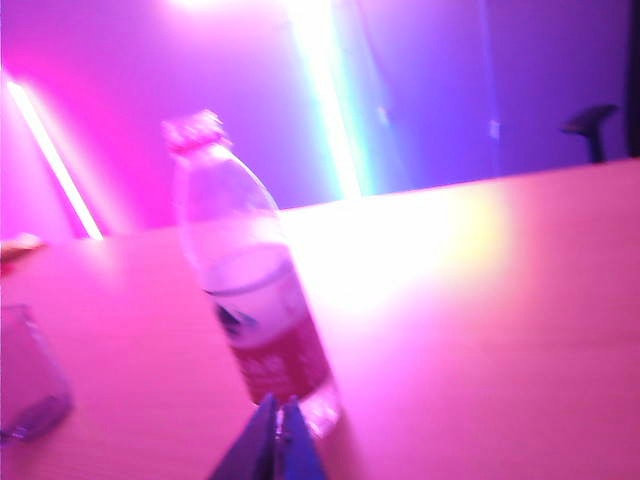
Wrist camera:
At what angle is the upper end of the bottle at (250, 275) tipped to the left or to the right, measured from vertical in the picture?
23° to the left

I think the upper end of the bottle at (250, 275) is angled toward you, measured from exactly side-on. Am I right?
yes

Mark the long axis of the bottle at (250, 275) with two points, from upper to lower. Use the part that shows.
(182, 116) and (318, 437)

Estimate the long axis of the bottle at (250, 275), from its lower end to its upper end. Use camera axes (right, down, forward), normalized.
[-0.33, -0.90, -0.29]

